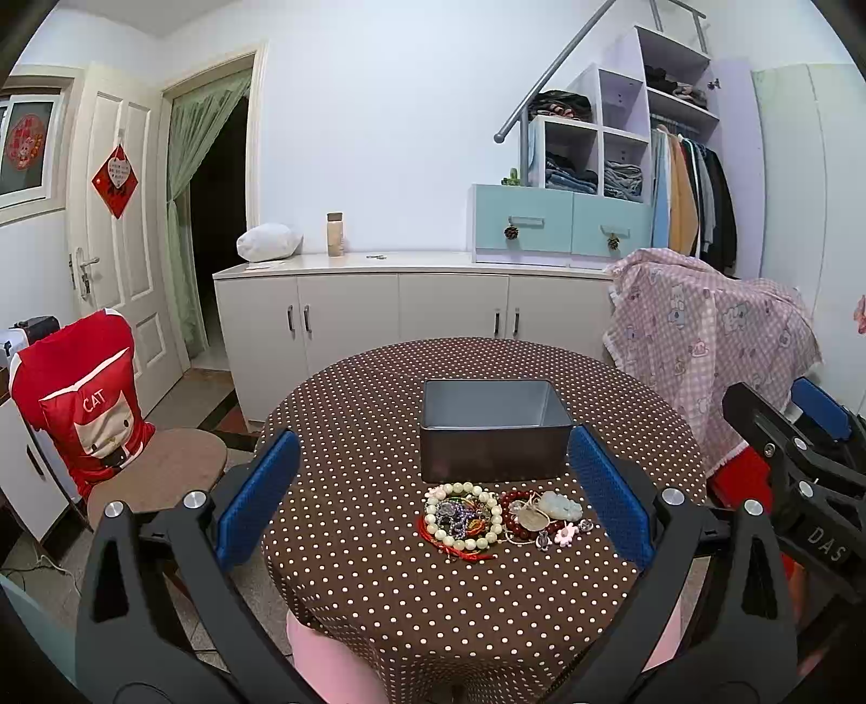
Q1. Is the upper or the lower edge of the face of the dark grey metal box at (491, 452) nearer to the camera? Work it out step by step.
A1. Normal (right, down, forward): x=-0.03, y=0.40, z=-0.92
Result: the upper edge

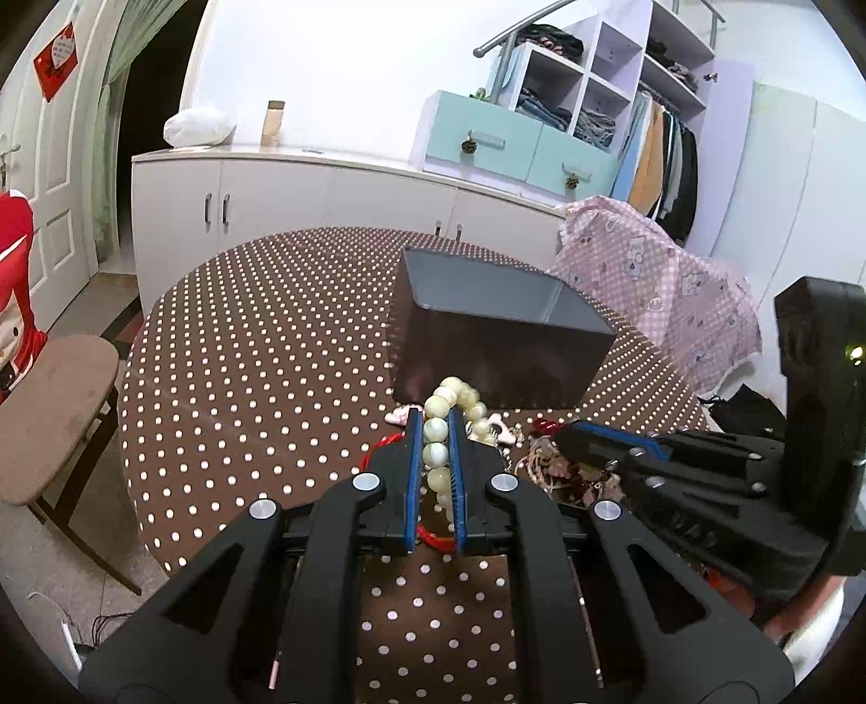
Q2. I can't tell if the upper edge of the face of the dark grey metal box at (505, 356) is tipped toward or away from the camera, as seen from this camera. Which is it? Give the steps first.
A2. Normal (right, down, forward): x=0.15, y=0.59, z=-0.79
Result: toward the camera

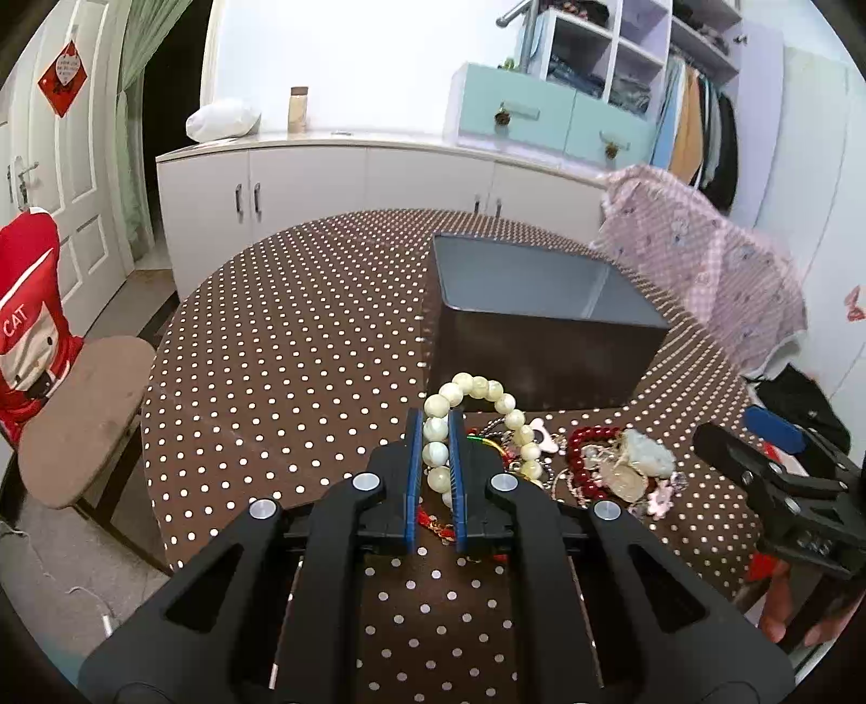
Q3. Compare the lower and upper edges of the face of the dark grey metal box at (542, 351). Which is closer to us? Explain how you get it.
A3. Normal (right, down, forward): x=0.06, y=0.64, z=-0.76
Result: the upper edge

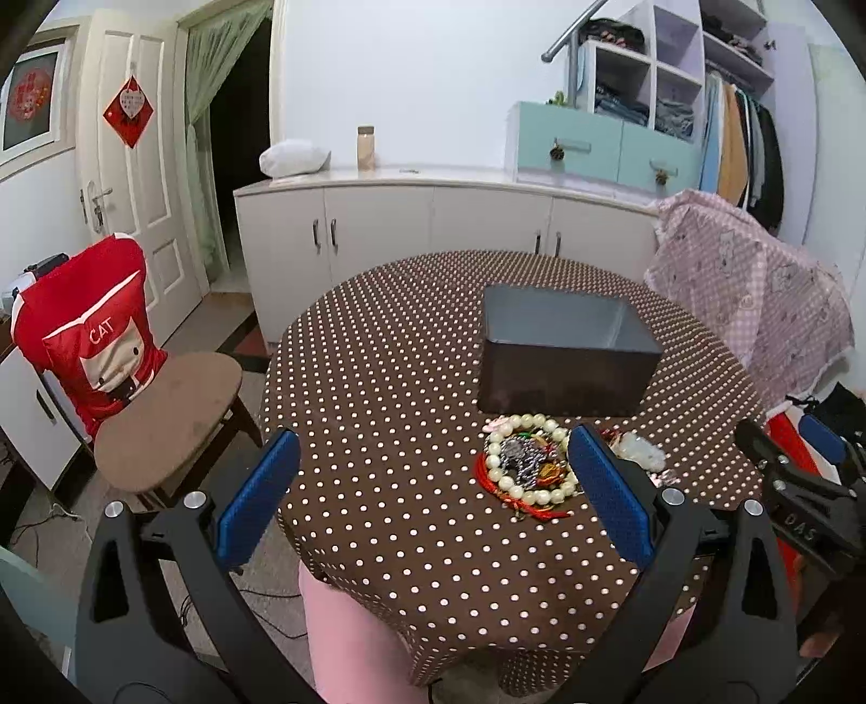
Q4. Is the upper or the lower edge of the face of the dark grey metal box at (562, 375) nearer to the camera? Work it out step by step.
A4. Normal (right, down, forward): x=-0.11, y=0.58, z=-0.81
Result: the upper edge

